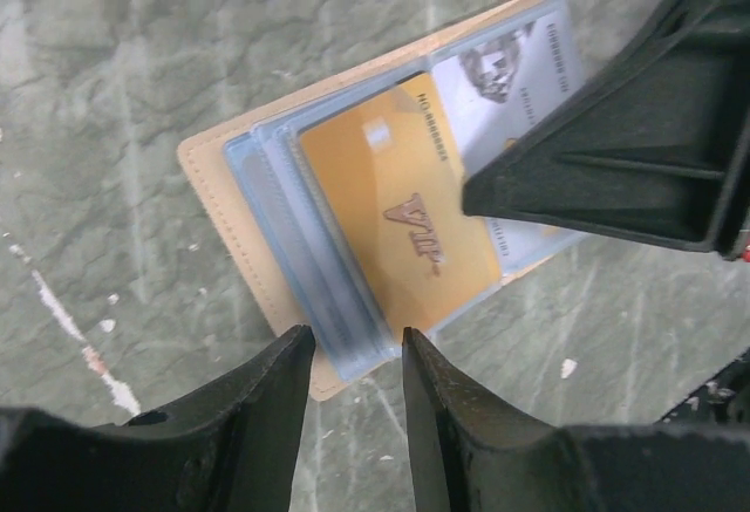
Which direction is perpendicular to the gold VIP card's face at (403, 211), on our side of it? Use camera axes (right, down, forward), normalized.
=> [0.33, 0.18, -0.93]
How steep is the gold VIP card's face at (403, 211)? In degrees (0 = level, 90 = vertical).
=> 4°.
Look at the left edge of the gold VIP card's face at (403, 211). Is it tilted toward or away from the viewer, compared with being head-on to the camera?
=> Toward.
